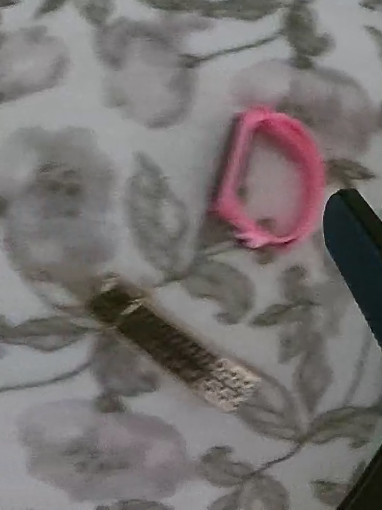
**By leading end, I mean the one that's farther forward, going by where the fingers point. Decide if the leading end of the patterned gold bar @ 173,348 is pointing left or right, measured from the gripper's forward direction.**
Left.

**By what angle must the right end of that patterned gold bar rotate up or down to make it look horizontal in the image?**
Turn it 37 deg up.

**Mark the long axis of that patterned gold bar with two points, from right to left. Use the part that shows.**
251,403 and 99,288

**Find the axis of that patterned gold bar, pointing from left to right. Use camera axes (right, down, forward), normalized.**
x=0.77, y=0.64, z=0.05

